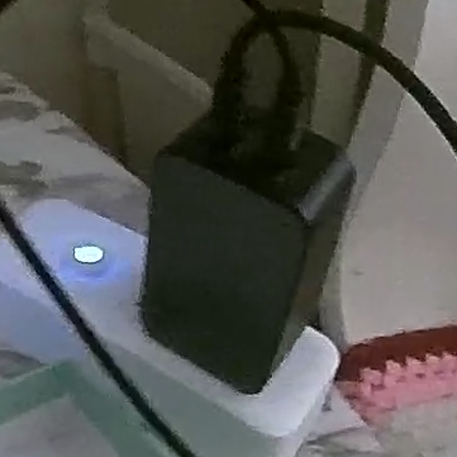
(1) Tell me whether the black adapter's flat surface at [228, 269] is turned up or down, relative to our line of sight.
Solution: Down
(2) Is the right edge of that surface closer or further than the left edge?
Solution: Closer
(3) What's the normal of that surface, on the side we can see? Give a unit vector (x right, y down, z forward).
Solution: (-0.43, 0.49, -0.76)
